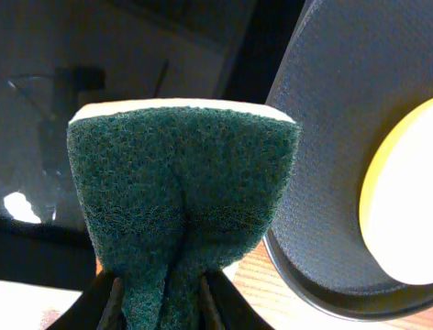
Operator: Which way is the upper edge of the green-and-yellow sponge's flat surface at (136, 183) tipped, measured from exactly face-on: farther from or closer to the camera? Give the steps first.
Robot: Normal (right, down, forward): (0.24, 0.25, -0.94)
Result: closer to the camera
